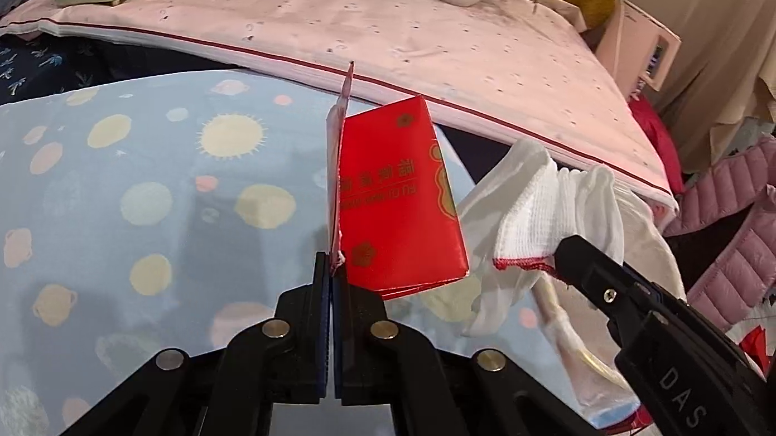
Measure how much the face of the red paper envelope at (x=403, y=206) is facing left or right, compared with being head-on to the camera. 11 degrees left.
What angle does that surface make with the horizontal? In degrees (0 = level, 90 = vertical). 30 degrees.
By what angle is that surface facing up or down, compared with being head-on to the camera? 23 degrees up.
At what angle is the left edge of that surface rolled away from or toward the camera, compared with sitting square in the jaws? 22 degrees away.
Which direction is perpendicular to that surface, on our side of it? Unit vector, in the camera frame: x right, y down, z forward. x=-0.22, y=-0.36, z=-0.91
